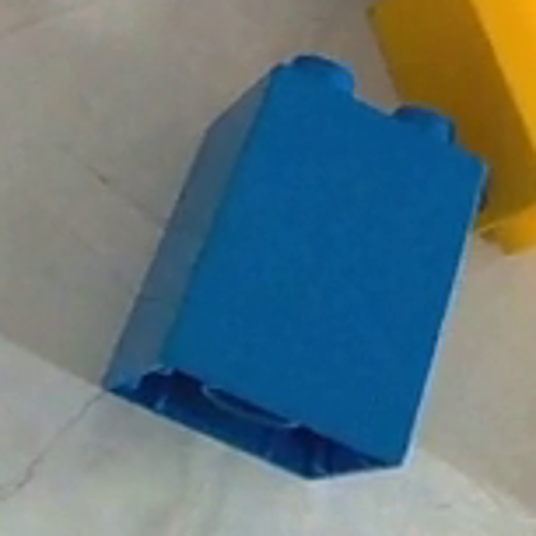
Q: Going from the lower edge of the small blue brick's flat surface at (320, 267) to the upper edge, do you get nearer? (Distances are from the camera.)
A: nope
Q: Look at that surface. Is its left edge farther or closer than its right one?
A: closer
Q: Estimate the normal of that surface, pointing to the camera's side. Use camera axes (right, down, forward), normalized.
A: [0.30, -0.15, -0.94]
